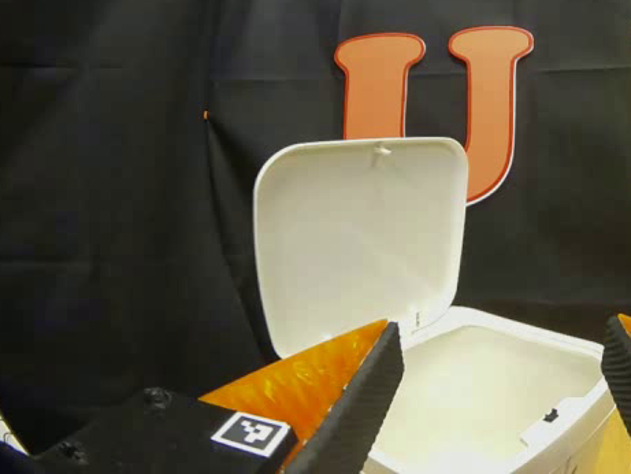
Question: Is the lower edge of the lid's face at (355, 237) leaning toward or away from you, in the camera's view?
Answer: Away from me

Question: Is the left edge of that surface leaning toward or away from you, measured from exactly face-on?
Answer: Toward me

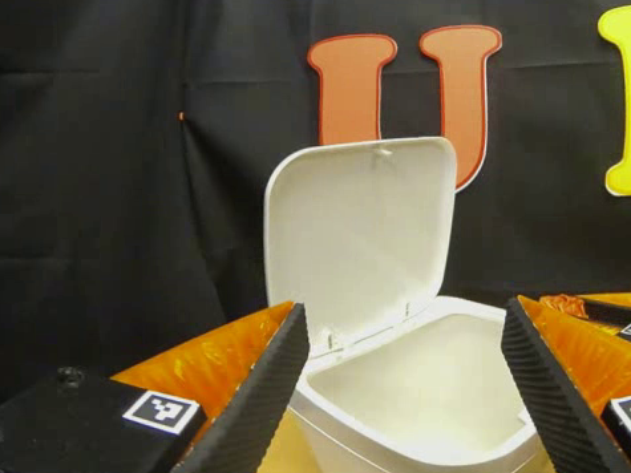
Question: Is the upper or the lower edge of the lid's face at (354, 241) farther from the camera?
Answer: The lower edge

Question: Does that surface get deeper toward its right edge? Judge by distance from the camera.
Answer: Yes

